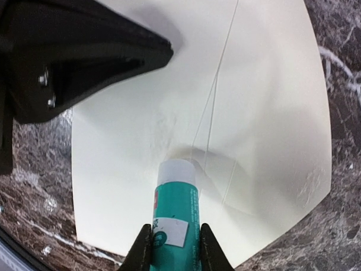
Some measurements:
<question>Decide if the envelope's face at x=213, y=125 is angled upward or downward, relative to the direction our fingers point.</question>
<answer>upward</answer>
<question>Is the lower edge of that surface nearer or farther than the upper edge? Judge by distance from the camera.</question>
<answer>farther</answer>
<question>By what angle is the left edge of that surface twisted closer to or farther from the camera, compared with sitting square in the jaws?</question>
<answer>farther from the camera by 7°</answer>
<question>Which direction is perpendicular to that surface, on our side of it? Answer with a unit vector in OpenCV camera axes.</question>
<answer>x=-0.09, y=0.26, z=-0.96</answer>
